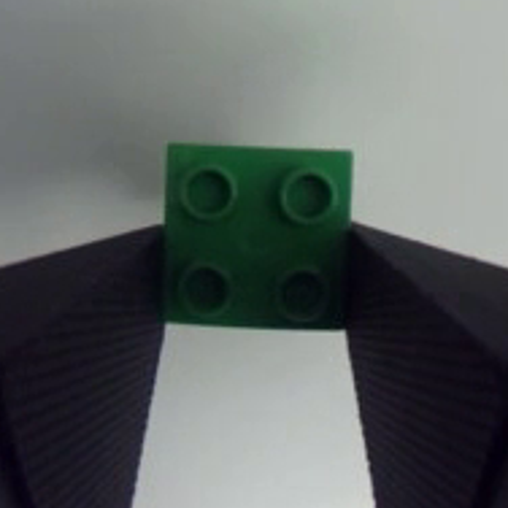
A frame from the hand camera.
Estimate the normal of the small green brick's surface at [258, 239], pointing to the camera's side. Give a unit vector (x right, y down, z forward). [-0.01, 0.12, -0.99]
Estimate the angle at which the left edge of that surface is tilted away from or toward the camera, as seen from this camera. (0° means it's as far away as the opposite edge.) 0 degrees
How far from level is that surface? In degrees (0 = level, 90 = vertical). 12 degrees
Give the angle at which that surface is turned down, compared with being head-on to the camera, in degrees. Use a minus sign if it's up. 6
